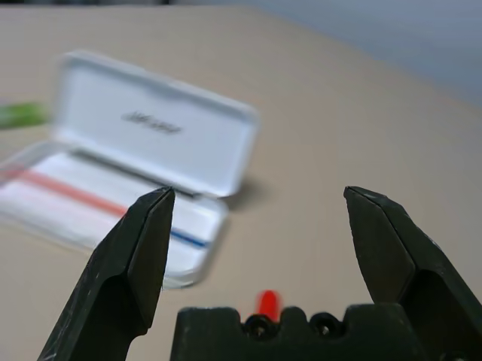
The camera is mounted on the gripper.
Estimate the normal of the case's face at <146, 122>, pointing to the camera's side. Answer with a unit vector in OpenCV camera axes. x=-0.15, y=0.16, z=-0.98
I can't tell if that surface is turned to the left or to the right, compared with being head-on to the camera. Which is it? to the left
